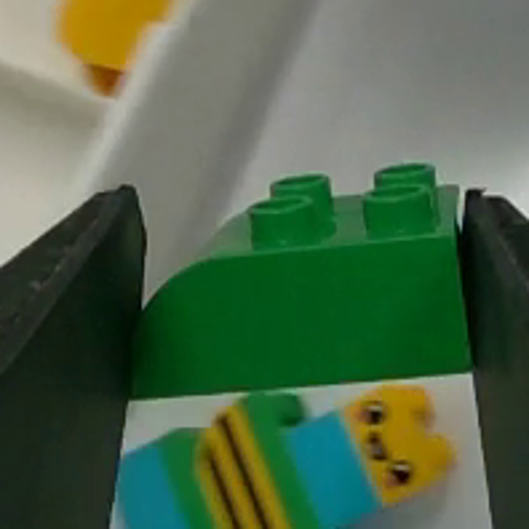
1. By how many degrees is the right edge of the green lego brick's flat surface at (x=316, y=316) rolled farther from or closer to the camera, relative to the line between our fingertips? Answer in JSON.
{"direction": "closer", "degrees": 7}
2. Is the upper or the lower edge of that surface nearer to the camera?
The upper edge.
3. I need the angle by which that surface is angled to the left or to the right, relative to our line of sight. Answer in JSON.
{"direction": "left", "degrees": 9}
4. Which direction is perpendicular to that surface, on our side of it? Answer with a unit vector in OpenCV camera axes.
x=-0.20, y=0.23, z=-0.95
